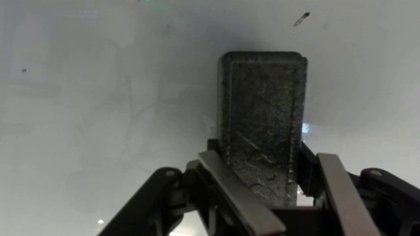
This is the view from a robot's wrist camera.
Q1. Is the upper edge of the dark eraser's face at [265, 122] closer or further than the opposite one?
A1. Closer

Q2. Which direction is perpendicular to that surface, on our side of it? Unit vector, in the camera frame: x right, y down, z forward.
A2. x=-0.01, y=0.17, z=-0.99

